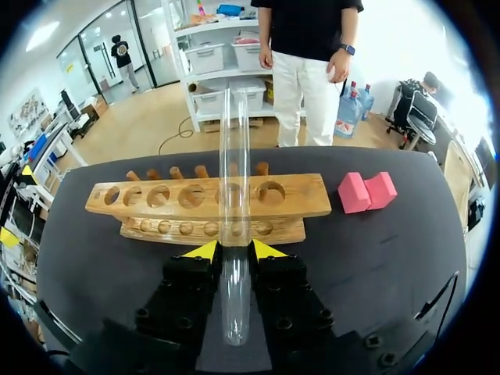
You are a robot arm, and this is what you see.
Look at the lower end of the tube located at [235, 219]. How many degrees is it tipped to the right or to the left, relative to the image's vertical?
0°
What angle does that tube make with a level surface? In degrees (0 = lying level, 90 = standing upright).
22°
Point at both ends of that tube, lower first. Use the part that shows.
[237, 345] and [235, 89]
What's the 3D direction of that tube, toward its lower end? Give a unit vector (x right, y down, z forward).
x=0.02, y=0.98, z=-0.19
